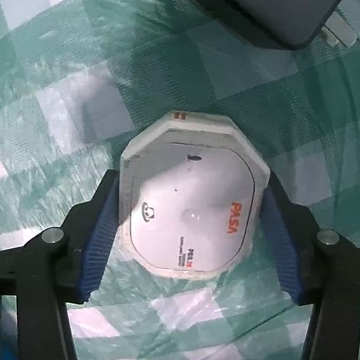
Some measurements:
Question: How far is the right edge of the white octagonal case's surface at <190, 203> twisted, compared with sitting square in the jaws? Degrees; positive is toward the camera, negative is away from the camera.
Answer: -1

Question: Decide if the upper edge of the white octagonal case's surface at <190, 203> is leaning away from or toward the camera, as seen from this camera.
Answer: toward the camera

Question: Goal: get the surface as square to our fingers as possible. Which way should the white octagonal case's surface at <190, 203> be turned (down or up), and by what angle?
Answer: turn it 7° down

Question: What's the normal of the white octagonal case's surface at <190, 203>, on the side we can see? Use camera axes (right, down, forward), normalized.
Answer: [-0.01, 0.38, -0.93]

